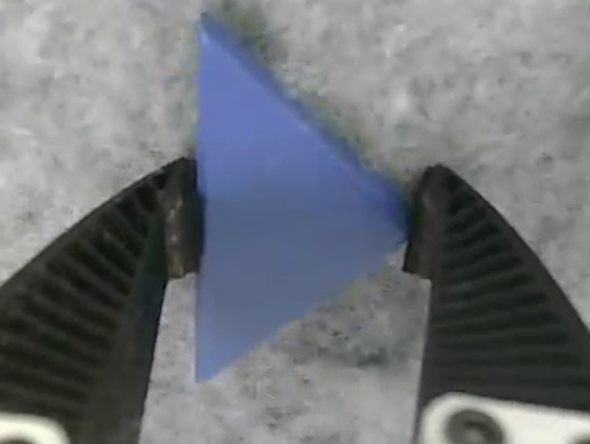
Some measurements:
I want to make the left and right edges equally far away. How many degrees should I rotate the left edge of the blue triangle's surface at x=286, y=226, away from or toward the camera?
turn it 1 deg toward the camera
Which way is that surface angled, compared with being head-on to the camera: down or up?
down
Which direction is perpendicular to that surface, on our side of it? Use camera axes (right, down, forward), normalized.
x=0.00, y=0.61, z=-0.80
